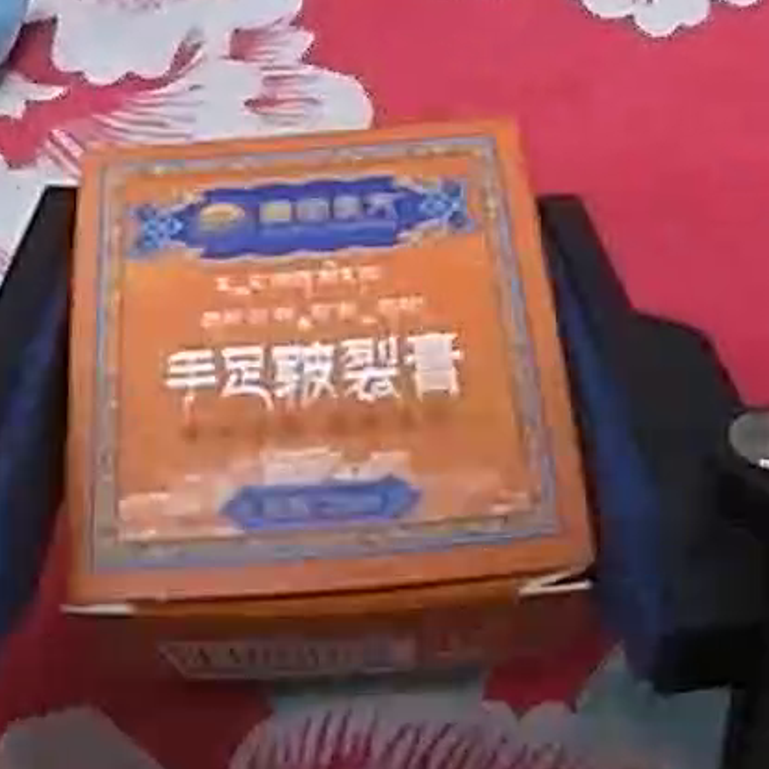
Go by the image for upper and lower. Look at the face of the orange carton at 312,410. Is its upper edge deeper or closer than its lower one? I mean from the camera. deeper
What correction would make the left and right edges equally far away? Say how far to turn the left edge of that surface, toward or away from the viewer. turn it 3° toward the viewer
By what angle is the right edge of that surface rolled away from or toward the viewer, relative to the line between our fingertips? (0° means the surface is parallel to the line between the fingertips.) 4° toward
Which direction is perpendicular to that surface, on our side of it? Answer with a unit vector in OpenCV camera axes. x=0.00, y=-0.39, z=-0.92
